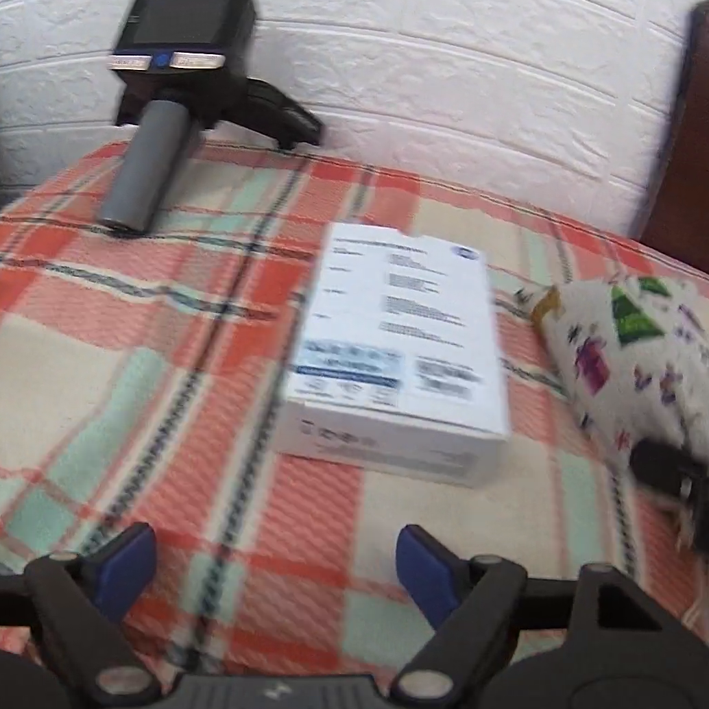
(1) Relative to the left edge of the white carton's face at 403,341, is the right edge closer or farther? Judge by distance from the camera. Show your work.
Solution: Normal (right, down, forward): x=0.13, y=-0.71, z=-0.69
Result: Farther.
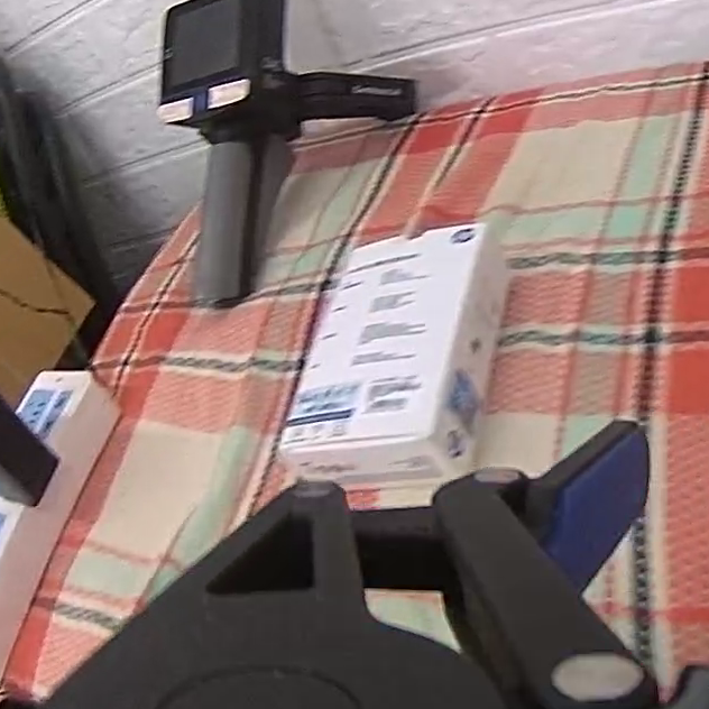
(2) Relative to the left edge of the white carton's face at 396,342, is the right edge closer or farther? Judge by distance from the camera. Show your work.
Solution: Normal (right, down, forward): x=-0.48, y=-0.64, z=-0.60
Result: Closer.
